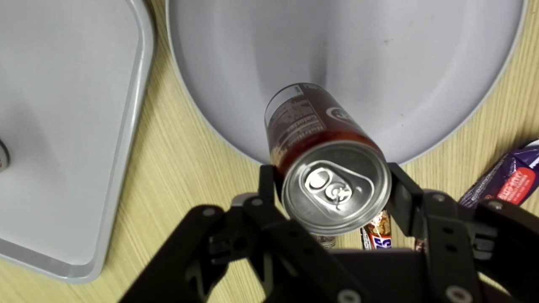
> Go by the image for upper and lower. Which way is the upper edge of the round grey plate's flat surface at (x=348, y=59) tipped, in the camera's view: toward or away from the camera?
toward the camera
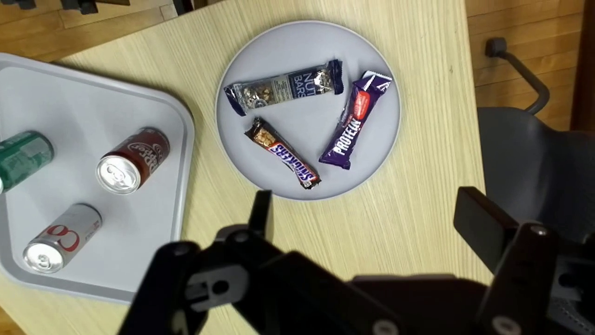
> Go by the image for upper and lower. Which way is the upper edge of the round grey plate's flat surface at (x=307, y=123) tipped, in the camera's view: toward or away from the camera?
toward the camera
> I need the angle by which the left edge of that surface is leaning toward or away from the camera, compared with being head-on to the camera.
2° toward the camera
